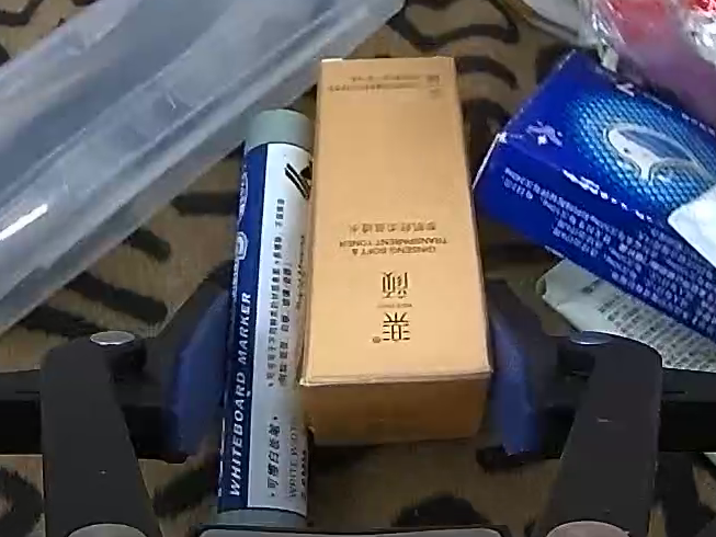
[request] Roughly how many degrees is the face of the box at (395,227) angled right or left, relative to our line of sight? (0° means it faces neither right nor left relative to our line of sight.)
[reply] Left by 3°
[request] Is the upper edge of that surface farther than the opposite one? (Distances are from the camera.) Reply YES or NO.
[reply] YES
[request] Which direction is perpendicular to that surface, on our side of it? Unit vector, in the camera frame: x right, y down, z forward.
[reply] (-0.07, -0.60, -0.80)
